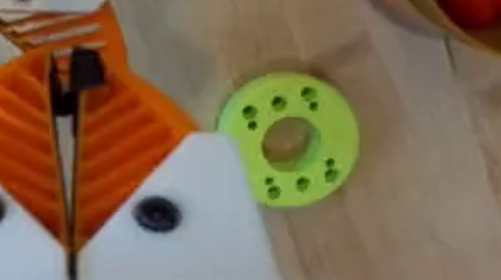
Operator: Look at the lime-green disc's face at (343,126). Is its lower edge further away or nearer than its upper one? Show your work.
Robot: Normal (right, down, forward): x=0.27, y=0.20, z=-0.94
Result: Further away.
